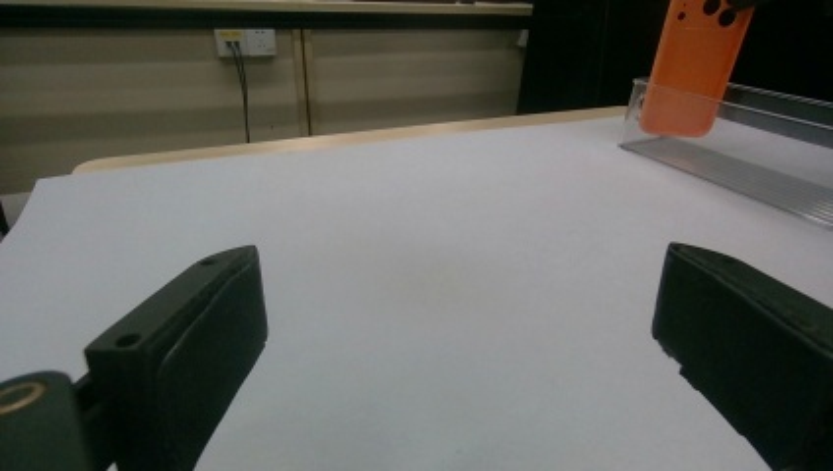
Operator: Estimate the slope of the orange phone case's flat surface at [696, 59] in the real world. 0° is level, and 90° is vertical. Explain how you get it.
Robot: Normal (right, down, forward): [-0.39, 0.36, -0.85]
Up: [0.04, -0.85, -0.52]
Result: 83°
